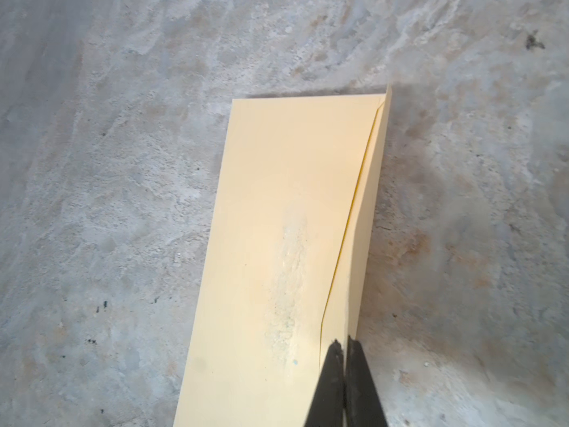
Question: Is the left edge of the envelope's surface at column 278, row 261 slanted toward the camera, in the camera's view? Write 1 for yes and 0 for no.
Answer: 0

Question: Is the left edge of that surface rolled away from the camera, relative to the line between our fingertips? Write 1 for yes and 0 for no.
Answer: 1

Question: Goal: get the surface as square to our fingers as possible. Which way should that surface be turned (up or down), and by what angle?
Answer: turn it 35° down

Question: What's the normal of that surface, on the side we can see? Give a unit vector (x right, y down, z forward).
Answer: [-0.52, -0.11, -0.85]

